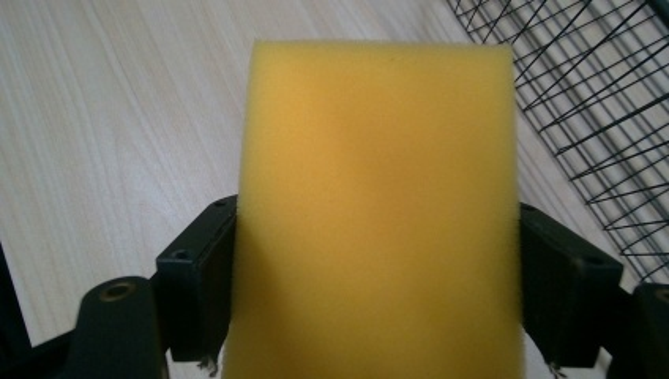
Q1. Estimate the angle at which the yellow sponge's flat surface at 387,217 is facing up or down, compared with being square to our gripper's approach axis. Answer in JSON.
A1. {"direction": "up", "degrees": 24}

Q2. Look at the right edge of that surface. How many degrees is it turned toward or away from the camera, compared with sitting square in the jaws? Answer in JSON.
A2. {"direction": "toward", "degrees": 1}

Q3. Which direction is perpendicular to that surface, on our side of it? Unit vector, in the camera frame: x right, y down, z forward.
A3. x=0.00, y=-0.11, z=-0.99

